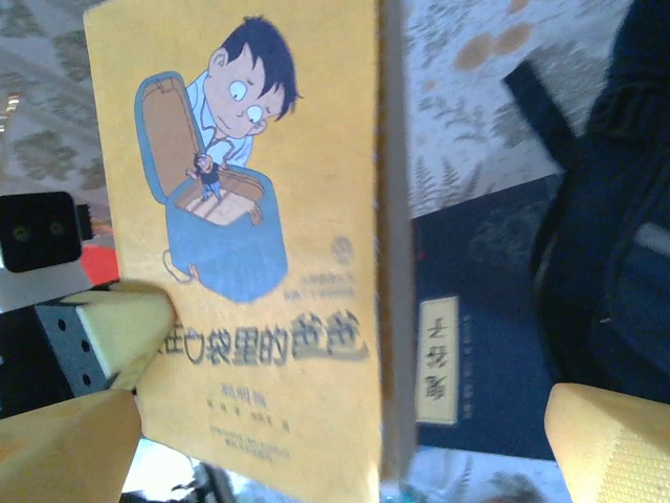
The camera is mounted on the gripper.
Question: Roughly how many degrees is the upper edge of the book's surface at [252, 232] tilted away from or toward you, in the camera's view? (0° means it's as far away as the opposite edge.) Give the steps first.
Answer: Normal (right, down, forward): [-0.48, 0.13, -0.87]
Result: 7° toward me.

